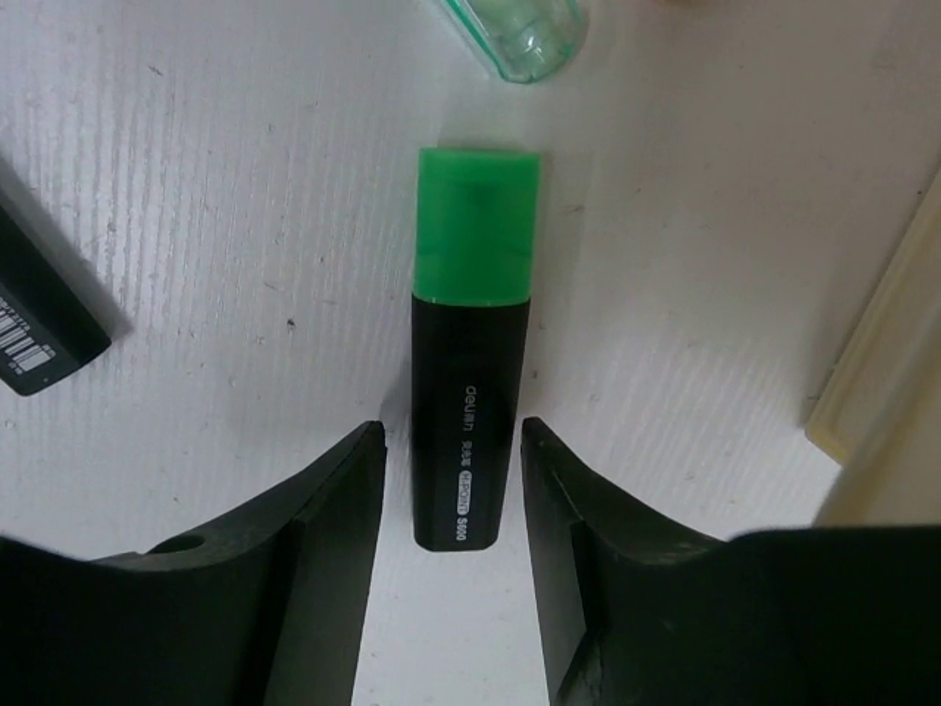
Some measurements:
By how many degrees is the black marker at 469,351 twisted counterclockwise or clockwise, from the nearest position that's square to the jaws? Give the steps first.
Ends: upper 483,150; lower 454,552
Axis, lower to upper (right, down, forward): (0.07, -0.92, -0.40)
Fingers: (0.00, -0.76, 0.65)
Result: 5° CW.

